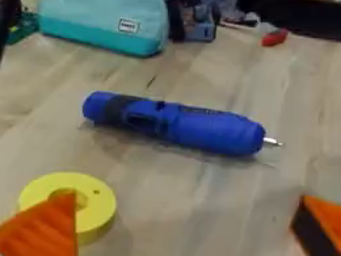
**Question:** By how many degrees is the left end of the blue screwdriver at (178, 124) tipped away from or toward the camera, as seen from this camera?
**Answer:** Away from the camera by 10°.

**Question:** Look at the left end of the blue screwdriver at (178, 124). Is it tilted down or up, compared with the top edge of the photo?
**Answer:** Up.

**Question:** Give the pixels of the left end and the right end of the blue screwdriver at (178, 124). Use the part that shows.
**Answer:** (83, 103) and (281, 146)

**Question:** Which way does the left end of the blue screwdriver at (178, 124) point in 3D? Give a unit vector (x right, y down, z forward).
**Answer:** x=-0.96, y=-0.23, z=0.18

